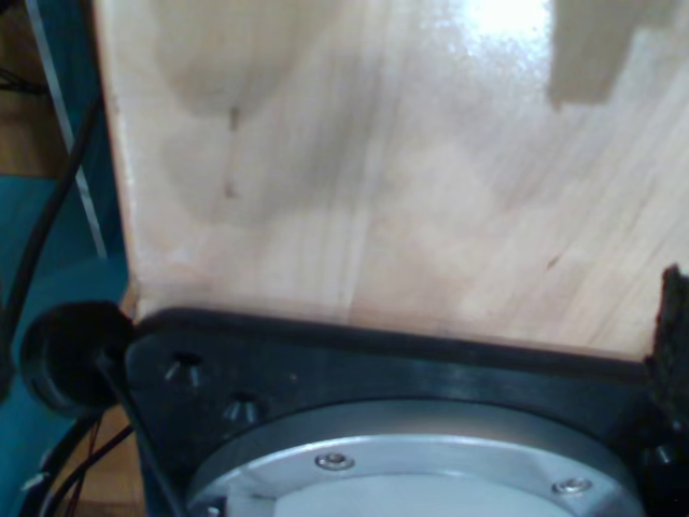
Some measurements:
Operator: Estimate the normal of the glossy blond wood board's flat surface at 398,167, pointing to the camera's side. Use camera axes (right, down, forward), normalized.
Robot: [-0.03, 0.68, -0.73]
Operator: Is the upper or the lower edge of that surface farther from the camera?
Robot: Lower.
